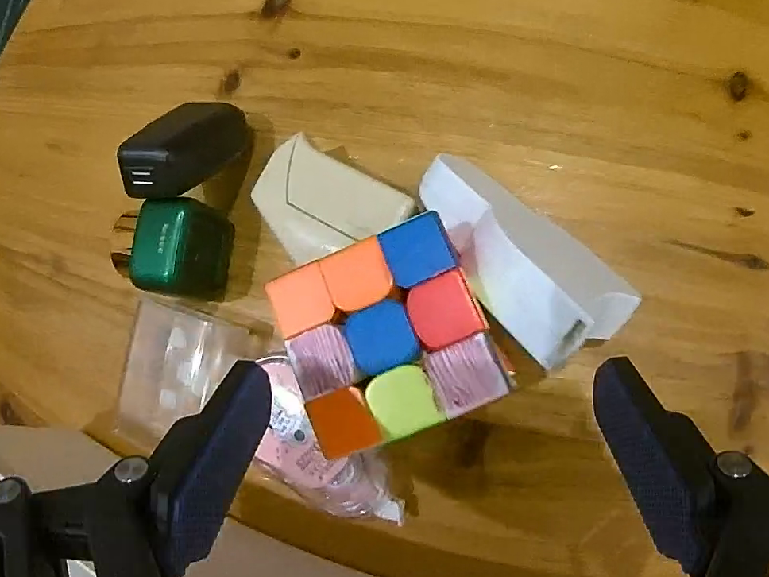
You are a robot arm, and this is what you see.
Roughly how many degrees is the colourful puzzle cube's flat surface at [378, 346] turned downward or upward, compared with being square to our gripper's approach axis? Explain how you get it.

Normal (right, down, forward): (-0.22, -0.14, -0.97)
Fingers: (0.09, -0.36, 0.93)
Result: up by 29 deg

